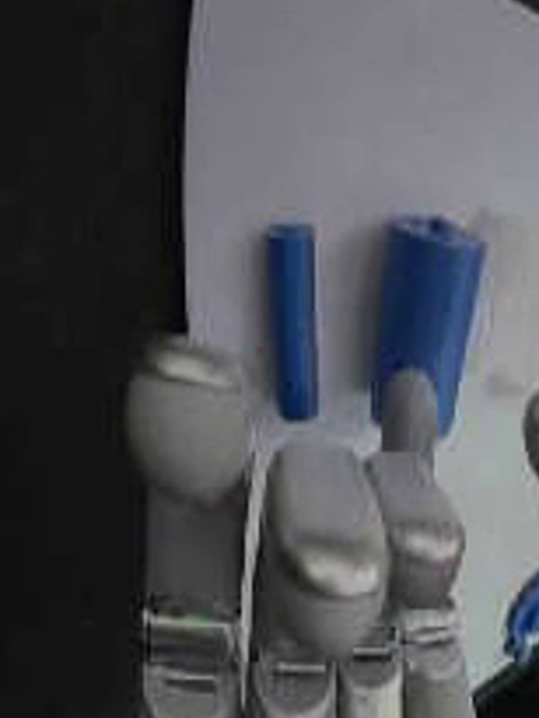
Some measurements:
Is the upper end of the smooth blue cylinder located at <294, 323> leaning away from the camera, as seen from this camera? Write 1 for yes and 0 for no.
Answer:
0
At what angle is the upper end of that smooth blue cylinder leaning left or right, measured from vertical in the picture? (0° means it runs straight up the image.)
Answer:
left by 2°
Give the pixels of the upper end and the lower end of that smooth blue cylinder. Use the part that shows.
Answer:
<291, 224> and <299, 419>
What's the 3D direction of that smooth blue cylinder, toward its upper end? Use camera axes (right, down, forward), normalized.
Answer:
x=-0.09, y=-0.89, z=-0.44
